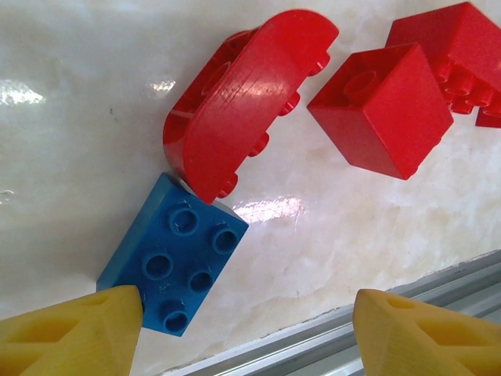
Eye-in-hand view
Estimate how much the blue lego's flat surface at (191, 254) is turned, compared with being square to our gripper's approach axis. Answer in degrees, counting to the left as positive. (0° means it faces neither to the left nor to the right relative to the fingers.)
-21
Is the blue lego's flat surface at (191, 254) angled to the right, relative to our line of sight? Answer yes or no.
yes
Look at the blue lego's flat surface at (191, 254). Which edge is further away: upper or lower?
the lower edge
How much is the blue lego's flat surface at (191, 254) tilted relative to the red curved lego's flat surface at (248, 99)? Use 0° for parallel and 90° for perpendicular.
4°
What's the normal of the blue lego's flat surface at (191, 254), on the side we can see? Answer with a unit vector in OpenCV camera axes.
(0.36, 0.25, -0.90)
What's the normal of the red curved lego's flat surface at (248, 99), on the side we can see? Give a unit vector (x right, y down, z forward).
(0.41, 0.28, -0.87)
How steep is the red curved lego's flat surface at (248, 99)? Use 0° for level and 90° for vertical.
1°
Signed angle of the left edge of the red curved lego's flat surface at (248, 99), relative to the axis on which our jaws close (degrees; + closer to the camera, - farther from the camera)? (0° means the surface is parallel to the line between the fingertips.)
24
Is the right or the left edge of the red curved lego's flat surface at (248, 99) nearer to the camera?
the left edge
